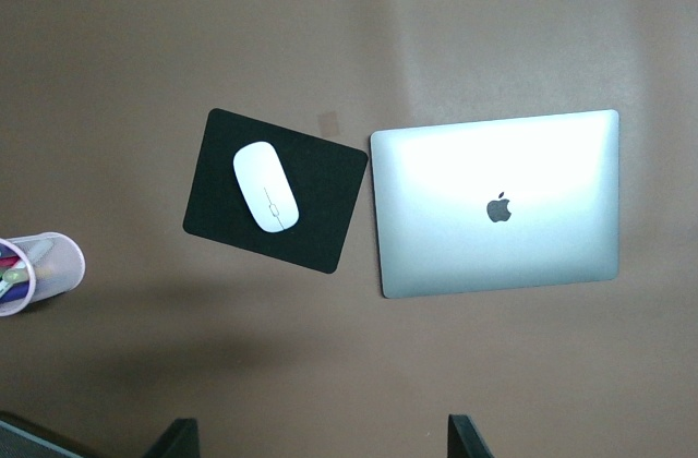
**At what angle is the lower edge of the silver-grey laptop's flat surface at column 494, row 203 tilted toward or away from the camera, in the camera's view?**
1 degree away from the camera

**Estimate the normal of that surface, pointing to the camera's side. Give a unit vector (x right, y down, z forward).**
(-0.03, 0.08, -1.00)

